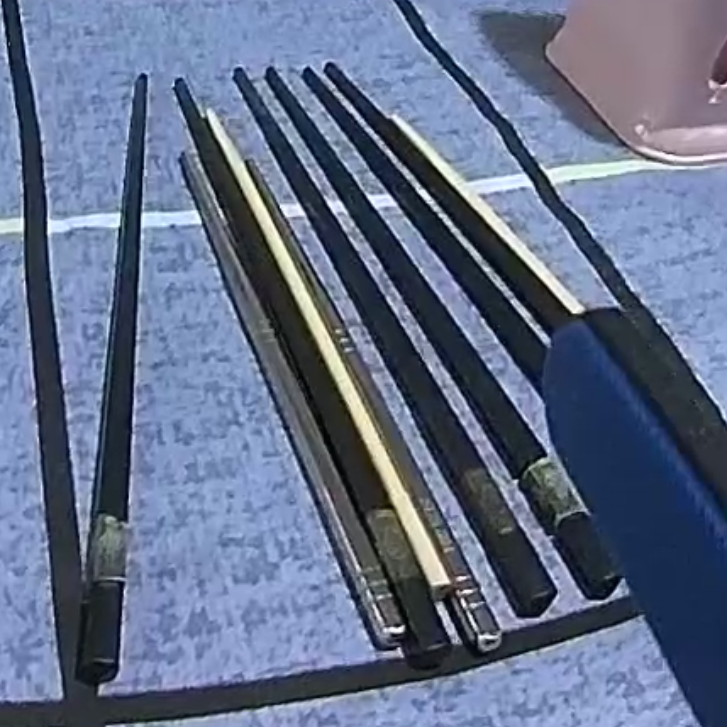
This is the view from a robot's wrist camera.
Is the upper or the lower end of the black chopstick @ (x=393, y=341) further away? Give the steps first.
Ends: lower (x=543, y=612); upper (x=236, y=70)
Axis, upper to lower (right, down, forward): x=0.36, y=0.68, z=-0.64
Result: the upper end

